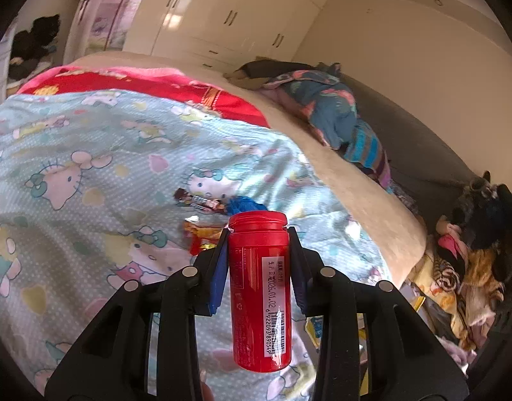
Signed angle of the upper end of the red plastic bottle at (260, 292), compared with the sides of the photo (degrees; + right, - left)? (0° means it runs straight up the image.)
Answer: -2
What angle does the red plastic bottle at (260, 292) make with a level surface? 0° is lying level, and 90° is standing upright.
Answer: 28°
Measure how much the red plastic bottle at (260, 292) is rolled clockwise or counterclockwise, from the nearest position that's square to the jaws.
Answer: Counterclockwise by 3°
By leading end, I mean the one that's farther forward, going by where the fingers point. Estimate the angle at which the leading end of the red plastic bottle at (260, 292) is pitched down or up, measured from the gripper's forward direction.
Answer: Up by 56°
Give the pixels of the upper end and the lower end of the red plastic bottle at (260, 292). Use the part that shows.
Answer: (257, 210) and (263, 372)
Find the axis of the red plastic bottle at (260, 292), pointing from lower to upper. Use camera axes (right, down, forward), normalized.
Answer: [-0.03, -0.96, 0.26]
